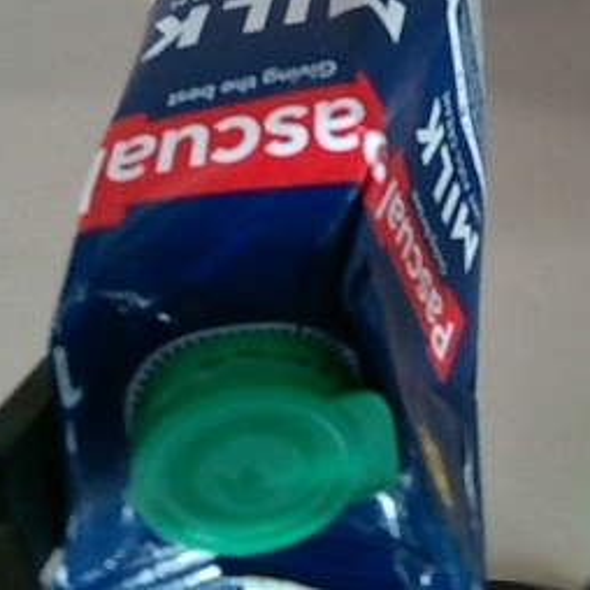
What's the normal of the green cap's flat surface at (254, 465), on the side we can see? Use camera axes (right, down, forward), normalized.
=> [-0.04, 0.43, -0.90]
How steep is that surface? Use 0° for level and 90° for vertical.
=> 24 degrees.
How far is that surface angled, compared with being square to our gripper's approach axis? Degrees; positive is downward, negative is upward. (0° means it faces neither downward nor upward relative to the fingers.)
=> 5
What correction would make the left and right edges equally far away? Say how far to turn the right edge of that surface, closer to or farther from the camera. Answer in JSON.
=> {"turn": "farther", "degrees": 5}
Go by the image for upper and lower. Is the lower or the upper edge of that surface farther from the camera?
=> The lower edge.
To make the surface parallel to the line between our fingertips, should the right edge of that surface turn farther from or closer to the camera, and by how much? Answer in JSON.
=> {"turn": "closer", "degrees": 6}
